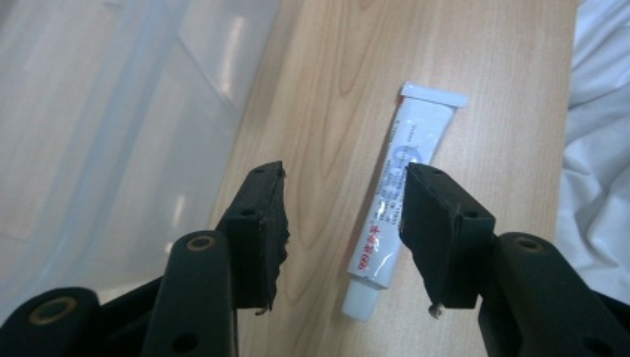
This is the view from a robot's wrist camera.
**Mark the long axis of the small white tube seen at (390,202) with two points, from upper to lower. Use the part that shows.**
(427,86) and (353,317)

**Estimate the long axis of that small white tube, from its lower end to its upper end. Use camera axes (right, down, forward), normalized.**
[0.36, -0.89, 0.29]

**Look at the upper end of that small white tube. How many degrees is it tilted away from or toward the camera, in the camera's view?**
20 degrees away from the camera

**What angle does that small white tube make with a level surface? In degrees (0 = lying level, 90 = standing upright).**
7 degrees

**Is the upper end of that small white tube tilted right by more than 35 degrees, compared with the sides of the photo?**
no

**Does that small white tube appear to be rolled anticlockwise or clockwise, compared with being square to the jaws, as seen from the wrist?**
clockwise

